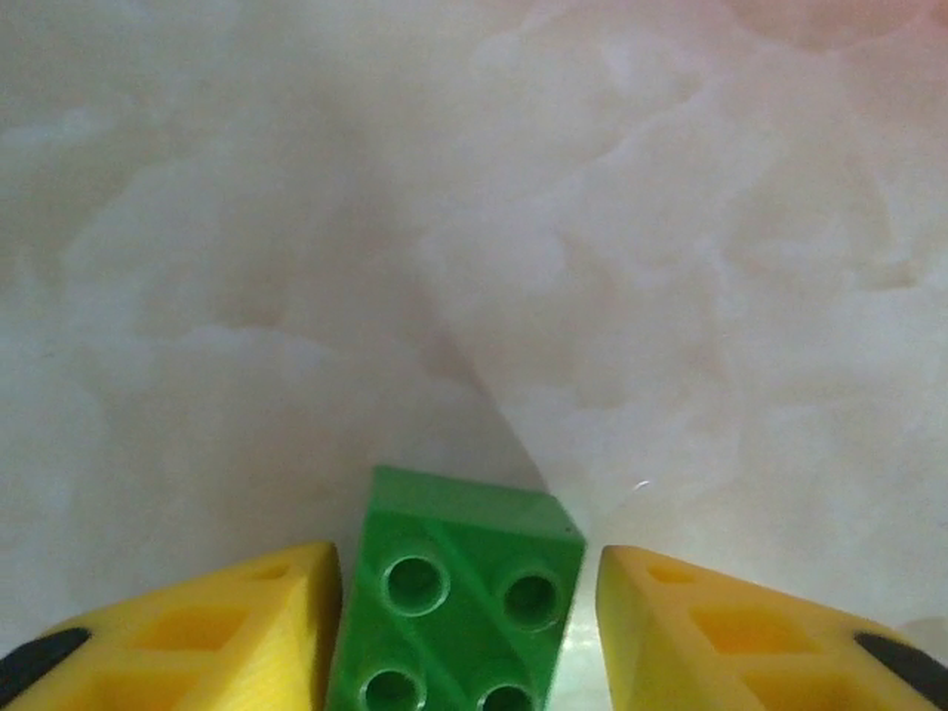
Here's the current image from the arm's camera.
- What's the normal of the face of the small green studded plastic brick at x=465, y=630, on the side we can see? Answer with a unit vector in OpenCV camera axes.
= [0.06, 0.07, -1.00]
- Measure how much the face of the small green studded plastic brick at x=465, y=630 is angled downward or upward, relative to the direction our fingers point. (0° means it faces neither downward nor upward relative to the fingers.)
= 21 degrees upward
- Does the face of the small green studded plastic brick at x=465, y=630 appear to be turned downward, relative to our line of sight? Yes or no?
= yes
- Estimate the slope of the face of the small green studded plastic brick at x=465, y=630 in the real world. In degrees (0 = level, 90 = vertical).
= 4 degrees
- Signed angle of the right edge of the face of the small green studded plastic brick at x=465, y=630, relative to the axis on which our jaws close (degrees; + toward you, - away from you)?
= -3
